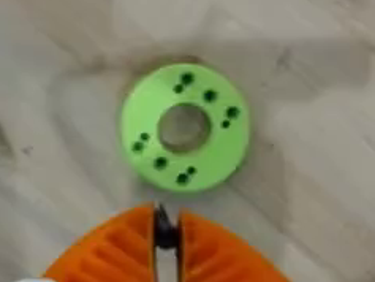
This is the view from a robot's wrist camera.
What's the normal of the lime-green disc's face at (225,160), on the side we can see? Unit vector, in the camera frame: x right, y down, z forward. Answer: (0.07, 0.15, -0.99)
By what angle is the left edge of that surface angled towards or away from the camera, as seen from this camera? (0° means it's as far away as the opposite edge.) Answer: 8° towards
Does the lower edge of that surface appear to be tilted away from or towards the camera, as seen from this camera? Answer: away
